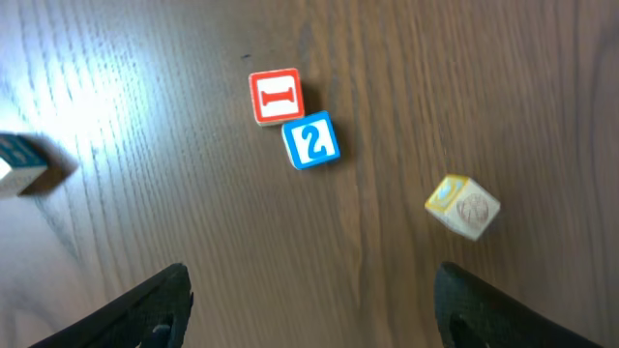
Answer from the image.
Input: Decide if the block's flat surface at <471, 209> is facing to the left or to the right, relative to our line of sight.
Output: To the right
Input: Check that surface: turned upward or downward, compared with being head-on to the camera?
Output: Downward
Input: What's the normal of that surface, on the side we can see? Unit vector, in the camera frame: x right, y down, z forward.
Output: [0.11, 0.07, -0.99]
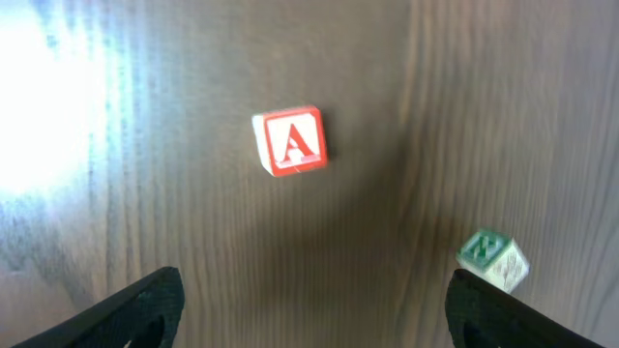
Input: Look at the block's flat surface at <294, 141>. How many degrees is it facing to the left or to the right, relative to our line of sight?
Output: To the right by 13 degrees
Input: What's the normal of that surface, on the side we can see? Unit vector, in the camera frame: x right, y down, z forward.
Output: [0.28, 0.16, -0.95]
